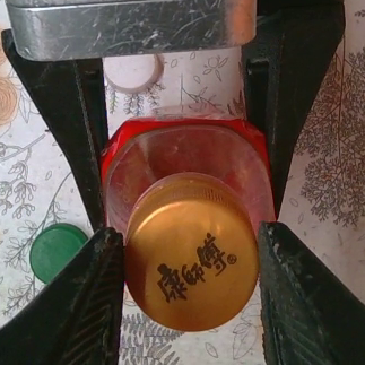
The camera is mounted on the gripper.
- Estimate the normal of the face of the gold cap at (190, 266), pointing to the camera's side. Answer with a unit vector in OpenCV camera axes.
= [-0.01, 0.21, -0.98]
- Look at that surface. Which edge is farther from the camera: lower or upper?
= the lower edge
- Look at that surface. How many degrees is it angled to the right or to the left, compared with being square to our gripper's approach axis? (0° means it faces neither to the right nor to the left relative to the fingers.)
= 0 degrees
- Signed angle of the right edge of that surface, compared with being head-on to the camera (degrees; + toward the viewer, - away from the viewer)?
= -1
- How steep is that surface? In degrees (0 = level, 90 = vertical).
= 10 degrees
